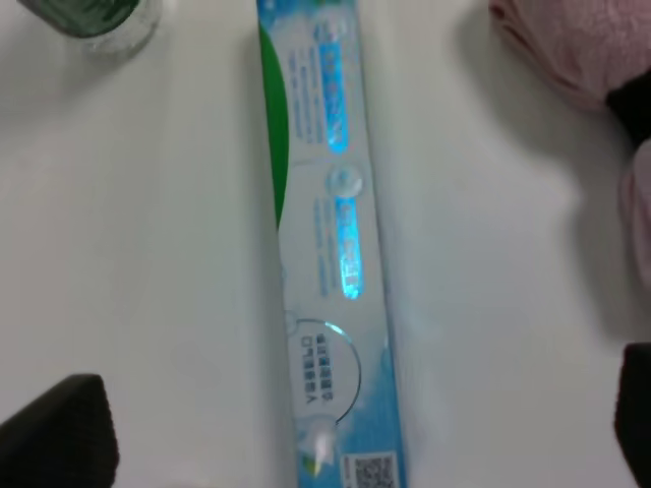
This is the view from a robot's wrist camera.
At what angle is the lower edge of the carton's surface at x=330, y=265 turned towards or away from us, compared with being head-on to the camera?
5 deg towards us
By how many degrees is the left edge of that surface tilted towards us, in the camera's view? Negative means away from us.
-5
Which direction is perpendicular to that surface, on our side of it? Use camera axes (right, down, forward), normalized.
(-0.09, -0.13, -0.99)
